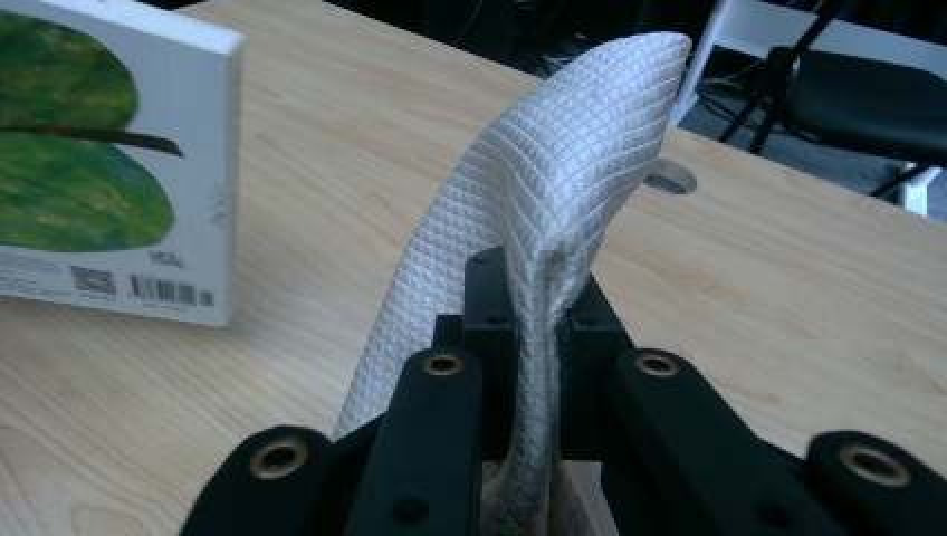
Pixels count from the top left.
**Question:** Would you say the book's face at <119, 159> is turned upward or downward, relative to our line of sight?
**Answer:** down

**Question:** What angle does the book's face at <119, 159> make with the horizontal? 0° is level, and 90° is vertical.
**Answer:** 88°

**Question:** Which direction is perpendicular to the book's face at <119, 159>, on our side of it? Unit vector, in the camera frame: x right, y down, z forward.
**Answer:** [0.05, 0.69, -0.72]

